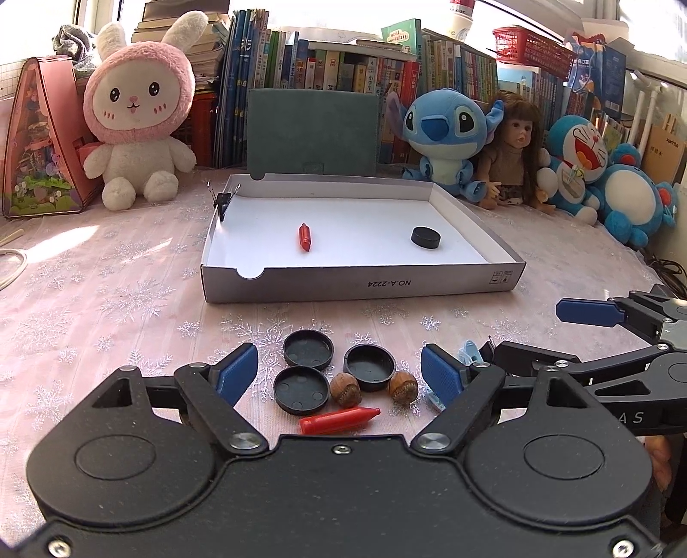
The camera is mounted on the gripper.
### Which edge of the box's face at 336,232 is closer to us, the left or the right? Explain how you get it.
Normal (right, down, forward): (0.12, -0.80, -0.59)
Result: left

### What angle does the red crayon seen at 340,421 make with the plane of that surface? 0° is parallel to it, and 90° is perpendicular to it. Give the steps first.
Ends: right 380,411; left 299,429
Axis, left to right (right, down, forward): (0.95, -0.10, 0.31)
Other normal: (0.12, -0.80, -0.59)
Result: 1°

